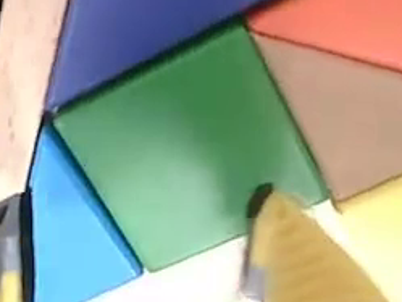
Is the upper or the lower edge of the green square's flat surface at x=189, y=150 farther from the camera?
Lower
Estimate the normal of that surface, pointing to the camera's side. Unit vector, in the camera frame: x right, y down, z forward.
(0.09, 0.48, -0.87)
